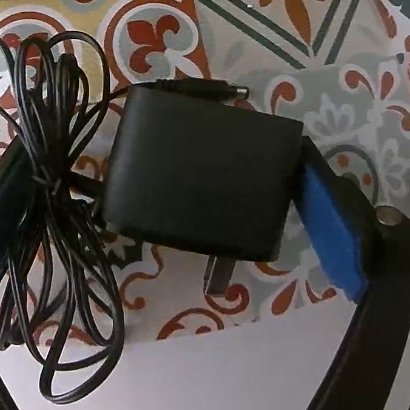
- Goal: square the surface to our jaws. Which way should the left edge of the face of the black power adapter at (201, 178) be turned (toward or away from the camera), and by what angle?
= Turn it toward the camera by 2 degrees.
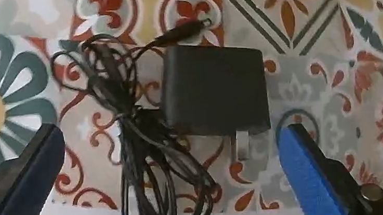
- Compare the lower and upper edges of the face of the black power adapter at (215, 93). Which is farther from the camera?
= Upper.
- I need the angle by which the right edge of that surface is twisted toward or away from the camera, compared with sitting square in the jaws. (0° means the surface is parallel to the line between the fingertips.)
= Away by 4 degrees.
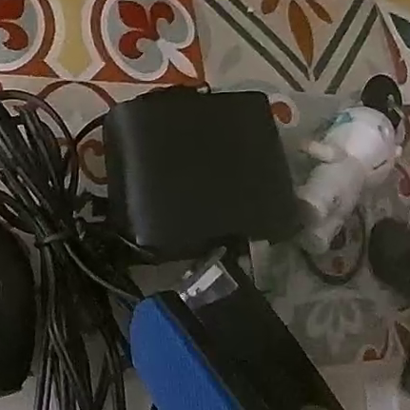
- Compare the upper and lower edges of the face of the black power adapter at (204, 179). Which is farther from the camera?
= Upper.
